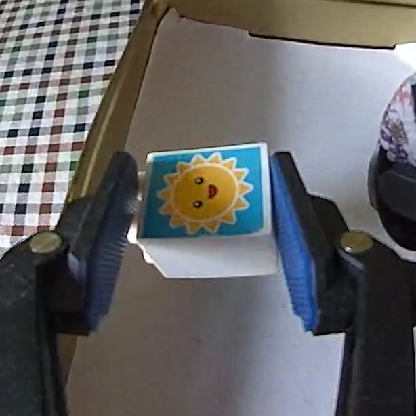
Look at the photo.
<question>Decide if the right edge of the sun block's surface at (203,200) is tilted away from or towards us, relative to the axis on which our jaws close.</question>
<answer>towards us</answer>
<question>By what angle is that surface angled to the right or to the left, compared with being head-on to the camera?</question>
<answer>12° to the left</answer>
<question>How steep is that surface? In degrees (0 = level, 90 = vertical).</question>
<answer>8°</answer>
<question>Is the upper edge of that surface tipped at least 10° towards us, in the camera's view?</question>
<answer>no</answer>
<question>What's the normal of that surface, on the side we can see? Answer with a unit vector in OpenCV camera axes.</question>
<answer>(-0.17, -0.45, -0.88)</answer>
